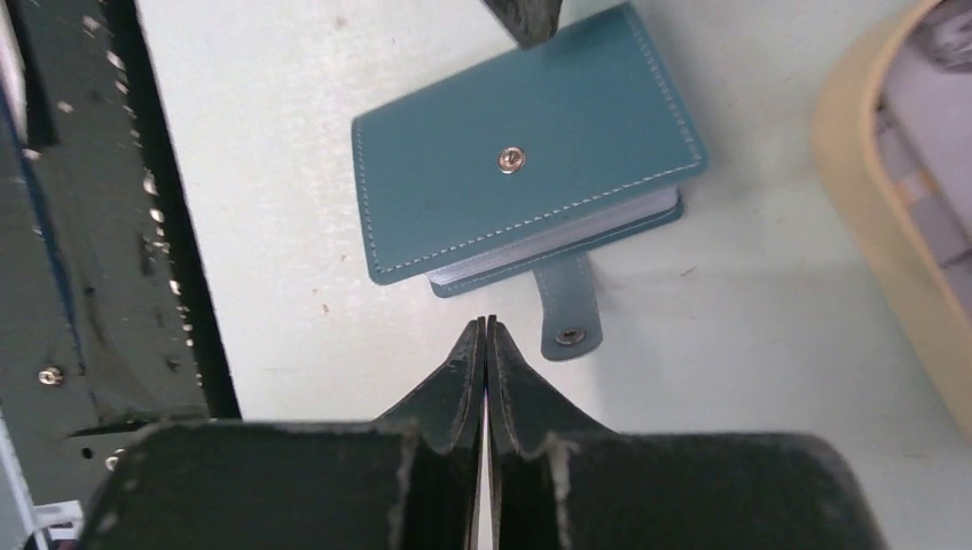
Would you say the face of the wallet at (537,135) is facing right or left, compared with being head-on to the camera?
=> left
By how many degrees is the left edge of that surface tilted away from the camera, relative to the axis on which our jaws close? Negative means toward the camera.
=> 17
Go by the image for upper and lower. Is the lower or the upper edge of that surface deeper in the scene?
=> the upper edge
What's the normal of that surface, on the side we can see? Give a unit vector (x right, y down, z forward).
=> [-0.29, -0.39, -0.88]
